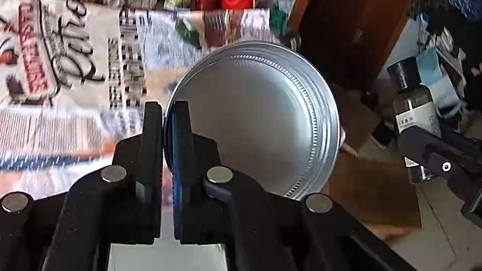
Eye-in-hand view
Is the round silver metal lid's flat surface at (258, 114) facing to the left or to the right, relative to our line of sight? right
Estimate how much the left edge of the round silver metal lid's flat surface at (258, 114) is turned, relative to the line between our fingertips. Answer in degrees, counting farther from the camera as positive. -4
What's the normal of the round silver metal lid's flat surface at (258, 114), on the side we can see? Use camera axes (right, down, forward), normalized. (0.30, 0.06, -0.95)
